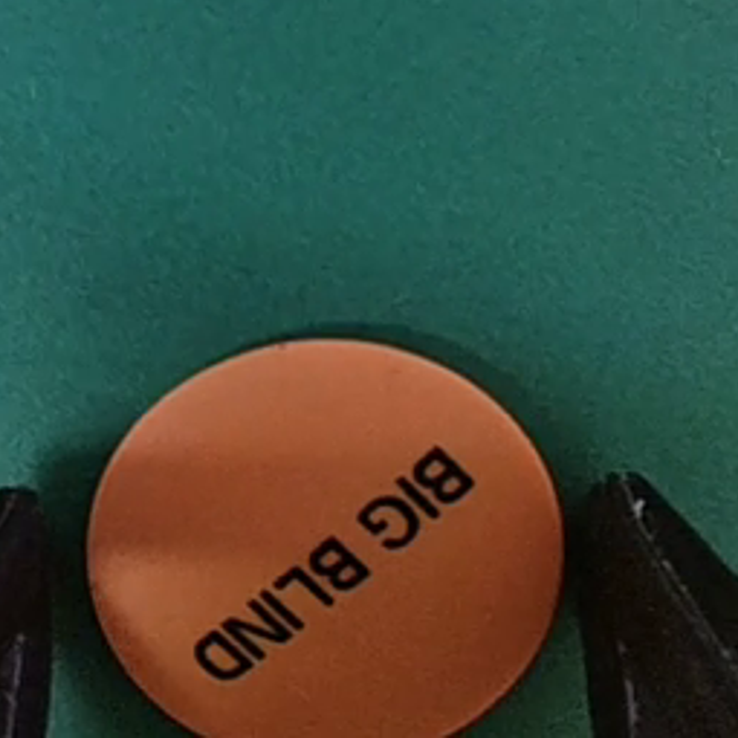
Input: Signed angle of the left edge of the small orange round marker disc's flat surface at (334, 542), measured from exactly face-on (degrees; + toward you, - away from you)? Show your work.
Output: Normal (right, down, forward): (0.05, 0.17, -0.98)
Result: 1
